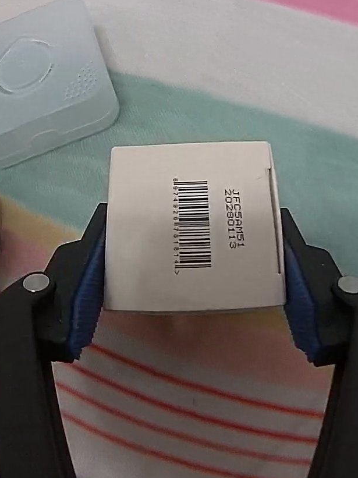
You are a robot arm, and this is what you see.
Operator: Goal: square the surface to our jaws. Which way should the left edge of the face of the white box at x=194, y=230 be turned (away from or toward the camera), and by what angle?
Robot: turn it 5 deg toward the camera
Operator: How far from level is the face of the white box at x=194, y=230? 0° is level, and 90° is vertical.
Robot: 2 deg
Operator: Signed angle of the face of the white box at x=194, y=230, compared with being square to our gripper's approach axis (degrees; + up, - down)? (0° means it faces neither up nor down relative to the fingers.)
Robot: 43
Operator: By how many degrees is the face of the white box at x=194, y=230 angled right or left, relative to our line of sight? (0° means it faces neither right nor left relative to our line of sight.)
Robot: 4 deg left
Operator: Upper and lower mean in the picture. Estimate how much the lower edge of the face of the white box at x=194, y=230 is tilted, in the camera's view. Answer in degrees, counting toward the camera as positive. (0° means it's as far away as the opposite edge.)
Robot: 11
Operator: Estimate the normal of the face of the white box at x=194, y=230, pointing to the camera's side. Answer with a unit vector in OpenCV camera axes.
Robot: [-0.10, -0.17, -0.98]
